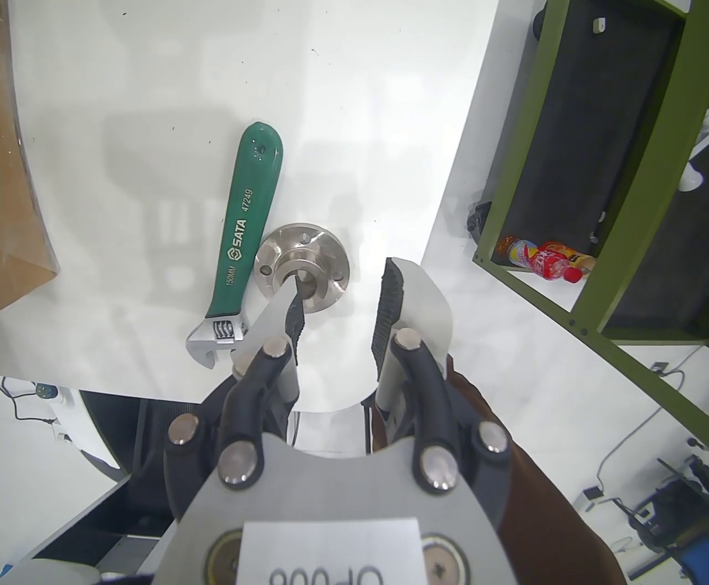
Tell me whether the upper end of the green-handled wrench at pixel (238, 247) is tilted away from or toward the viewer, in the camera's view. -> Toward
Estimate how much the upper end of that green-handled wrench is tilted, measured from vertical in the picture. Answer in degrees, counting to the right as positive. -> 11
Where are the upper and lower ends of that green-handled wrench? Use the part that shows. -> (264, 123) and (216, 368)
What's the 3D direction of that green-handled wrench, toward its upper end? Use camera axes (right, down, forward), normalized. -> x=0.34, y=-0.85, z=-0.40
